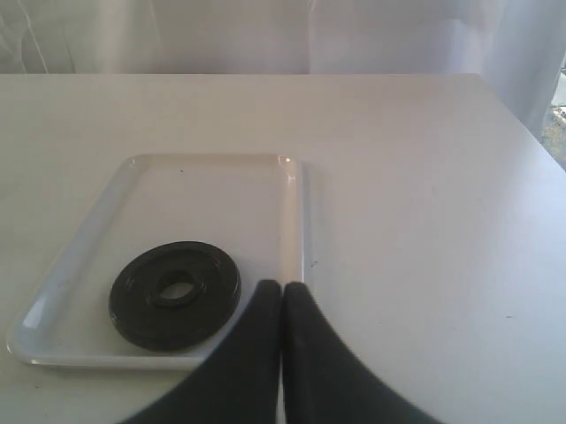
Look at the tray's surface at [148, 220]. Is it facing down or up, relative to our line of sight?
up

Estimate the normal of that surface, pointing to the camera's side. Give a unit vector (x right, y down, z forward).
x=-0.03, y=-0.78, z=-0.62

